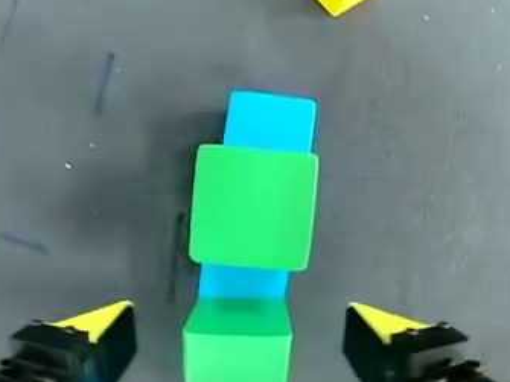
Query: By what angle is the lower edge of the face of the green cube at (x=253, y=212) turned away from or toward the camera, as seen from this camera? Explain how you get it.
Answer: Normal (right, down, forward): [0.03, 0.03, -1.00]
Result: Away by 6 deg.
